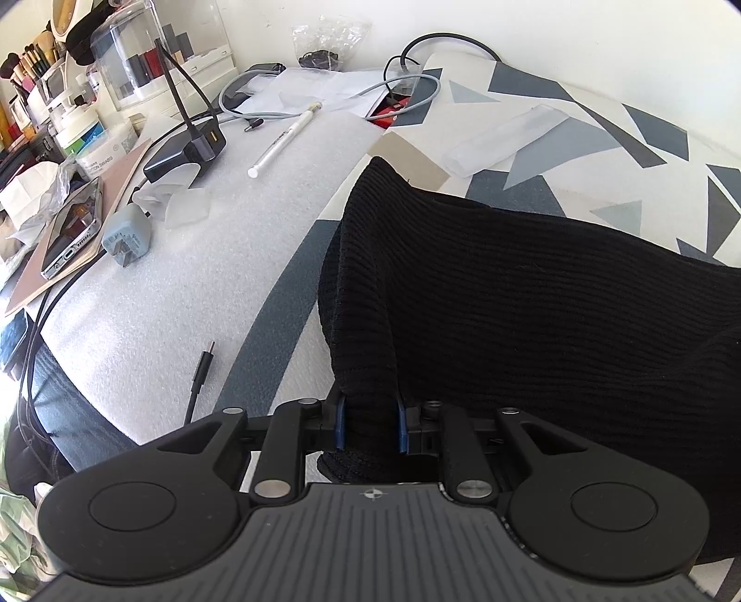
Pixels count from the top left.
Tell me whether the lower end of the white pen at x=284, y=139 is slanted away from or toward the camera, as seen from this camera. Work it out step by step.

Ends: lower x=250, y=177; upper x=321, y=103
Axis, upper to lower (right, down, forward): x=-0.21, y=0.77, z=-0.60
Result: toward the camera

